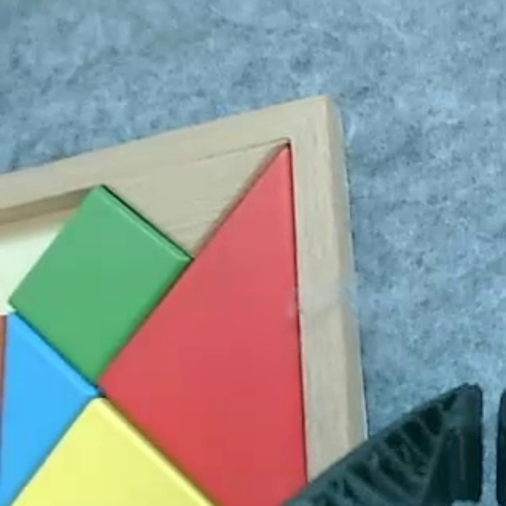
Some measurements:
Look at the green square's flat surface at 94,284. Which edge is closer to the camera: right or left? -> The right edge
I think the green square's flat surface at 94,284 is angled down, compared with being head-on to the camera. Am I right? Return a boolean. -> False
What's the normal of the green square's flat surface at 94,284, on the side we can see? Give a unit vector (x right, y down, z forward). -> [-0.52, -0.28, -0.81]
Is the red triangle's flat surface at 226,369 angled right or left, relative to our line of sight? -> Left
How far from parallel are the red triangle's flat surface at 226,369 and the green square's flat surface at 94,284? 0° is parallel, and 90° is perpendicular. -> 1 degree
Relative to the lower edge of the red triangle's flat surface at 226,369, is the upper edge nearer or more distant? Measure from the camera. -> More distant
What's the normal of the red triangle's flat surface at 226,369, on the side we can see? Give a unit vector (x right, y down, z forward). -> [-0.50, -0.27, -0.82]
